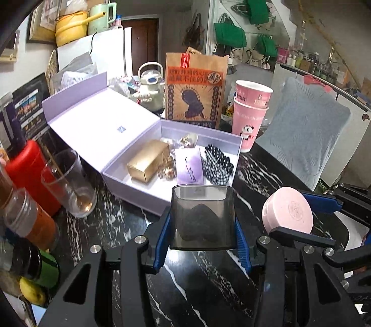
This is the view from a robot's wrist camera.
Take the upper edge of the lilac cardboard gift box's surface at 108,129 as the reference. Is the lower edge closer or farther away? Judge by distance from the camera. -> closer
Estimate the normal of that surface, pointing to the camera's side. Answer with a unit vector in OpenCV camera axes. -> x=0.38, y=-0.56, z=-0.74
